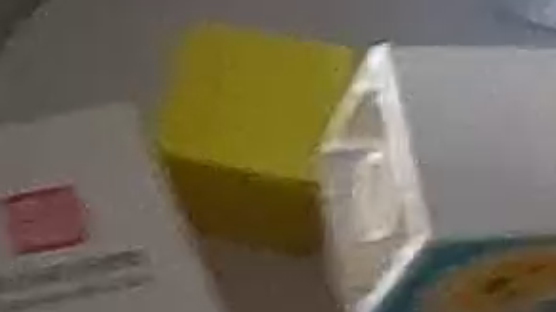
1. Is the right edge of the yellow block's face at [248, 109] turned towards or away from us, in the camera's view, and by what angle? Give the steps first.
Normal (right, down, forward): [0.07, -0.55, -0.84]
Result: away by 3°
